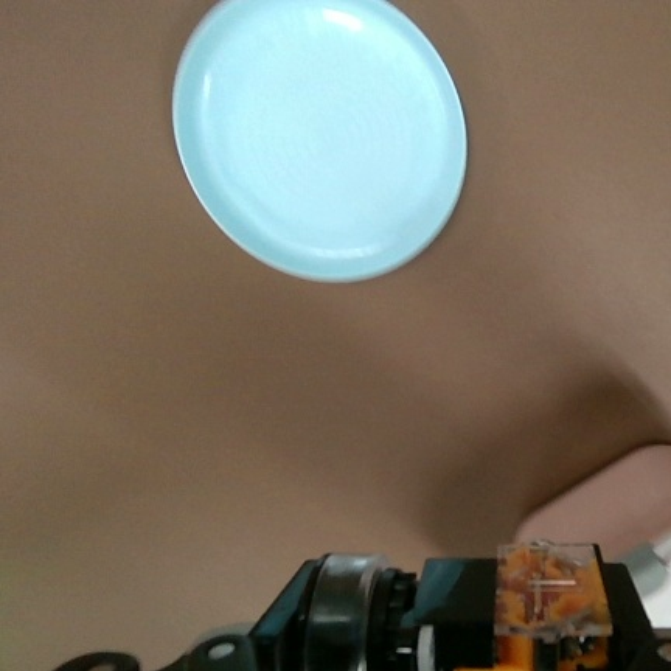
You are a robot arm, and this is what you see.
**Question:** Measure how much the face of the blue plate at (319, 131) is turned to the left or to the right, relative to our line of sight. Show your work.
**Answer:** Normal (right, down, forward): (-0.11, 0.41, -0.91)
Result: 8° left

